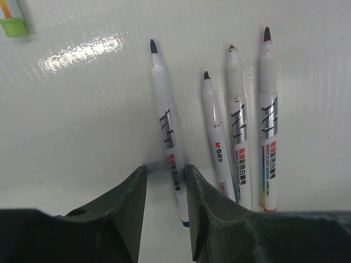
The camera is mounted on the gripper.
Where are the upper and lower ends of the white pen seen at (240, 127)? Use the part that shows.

(232, 44) and (246, 210)

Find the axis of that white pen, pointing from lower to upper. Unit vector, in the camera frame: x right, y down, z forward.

(-0.19, -0.91, -0.37)

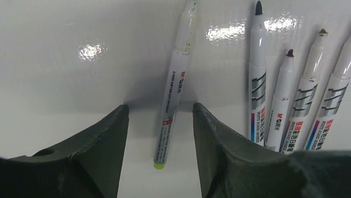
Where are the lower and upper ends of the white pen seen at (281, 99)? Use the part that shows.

(271, 150) and (290, 49)

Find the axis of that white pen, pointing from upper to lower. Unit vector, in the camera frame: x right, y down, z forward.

(0.06, 0.83, 0.56)

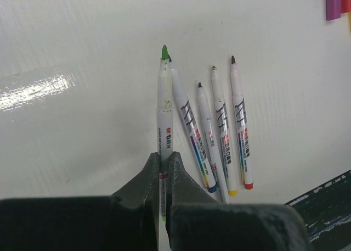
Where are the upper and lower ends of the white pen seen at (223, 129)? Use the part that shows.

(214, 66) and (233, 195)

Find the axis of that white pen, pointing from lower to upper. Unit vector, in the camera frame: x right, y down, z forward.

(-0.19, -0.95, -0.26)

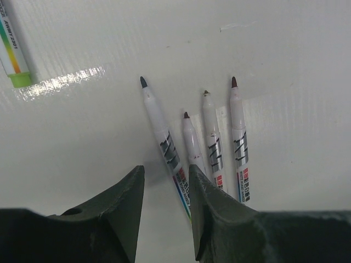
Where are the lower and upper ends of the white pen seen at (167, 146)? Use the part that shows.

(194, 219) and (141, 76)

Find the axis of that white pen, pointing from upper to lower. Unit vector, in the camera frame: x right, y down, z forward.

(0.31, 0.91, 0.28)

